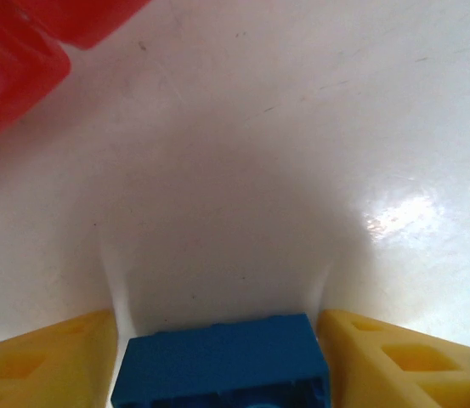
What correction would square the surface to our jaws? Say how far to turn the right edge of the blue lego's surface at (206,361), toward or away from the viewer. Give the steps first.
Normal (right, down, forward): (-0.13, -0.95, -0.29)
Line between the fingertips: (1.00, -0.02, 0.06)
Result: Turn it away from the viewer by 8°
